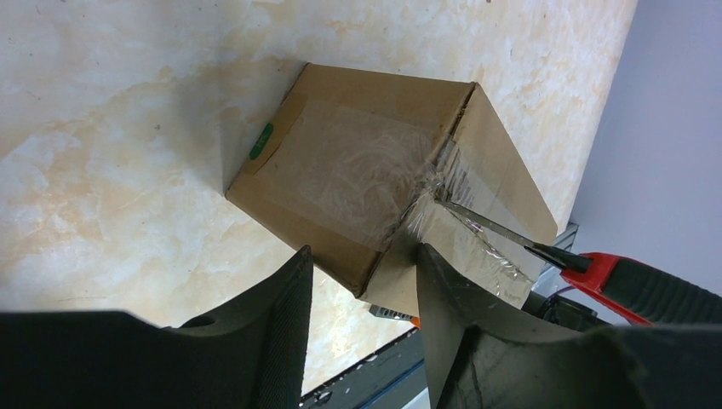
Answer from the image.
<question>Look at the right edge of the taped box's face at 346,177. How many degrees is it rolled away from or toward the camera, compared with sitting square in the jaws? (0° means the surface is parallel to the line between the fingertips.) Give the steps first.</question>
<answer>Normal (right, down, forward): [-0.57, -0.39, -0.72]
Line between the fingertips: [1.00, 0.00, -0.02]
Result: 34 degrees toward</answer>
